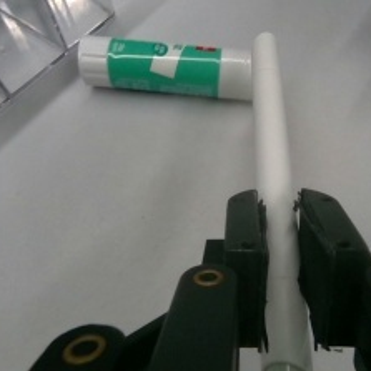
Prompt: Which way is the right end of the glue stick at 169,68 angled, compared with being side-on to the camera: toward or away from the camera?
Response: Toward the camera.

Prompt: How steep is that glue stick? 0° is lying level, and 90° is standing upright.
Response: 0°.

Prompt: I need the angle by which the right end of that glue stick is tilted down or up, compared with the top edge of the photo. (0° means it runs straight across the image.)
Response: Down by 5°.

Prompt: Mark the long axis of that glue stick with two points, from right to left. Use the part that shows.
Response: 252,76 and 78,60

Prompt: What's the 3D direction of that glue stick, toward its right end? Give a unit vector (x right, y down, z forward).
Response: [0.99, 0.07, -0.09]

